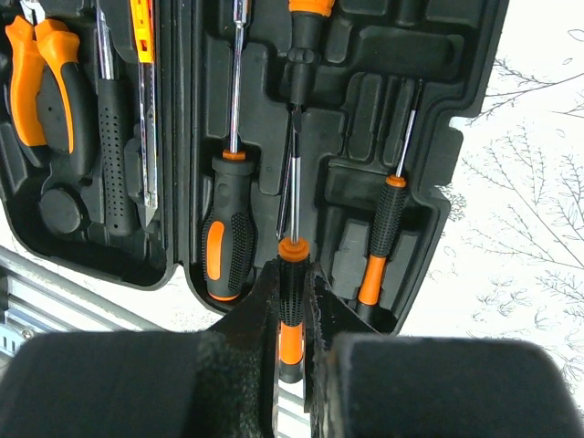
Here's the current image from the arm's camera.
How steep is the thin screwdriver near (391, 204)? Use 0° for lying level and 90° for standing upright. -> 0°
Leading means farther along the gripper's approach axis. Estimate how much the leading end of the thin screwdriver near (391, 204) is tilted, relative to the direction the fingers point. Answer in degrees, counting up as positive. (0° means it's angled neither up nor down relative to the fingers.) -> 62
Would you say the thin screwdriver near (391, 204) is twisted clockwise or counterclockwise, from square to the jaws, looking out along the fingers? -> Clockwise
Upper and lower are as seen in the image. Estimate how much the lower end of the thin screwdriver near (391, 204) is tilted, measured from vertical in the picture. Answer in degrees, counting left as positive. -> 14
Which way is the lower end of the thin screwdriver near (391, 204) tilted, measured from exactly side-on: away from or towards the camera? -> Away
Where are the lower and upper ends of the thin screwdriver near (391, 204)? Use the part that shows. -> (362, 319) and (422, 80)
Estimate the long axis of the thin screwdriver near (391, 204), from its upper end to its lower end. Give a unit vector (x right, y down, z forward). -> x=-0.13, y=0.92, z=0.37
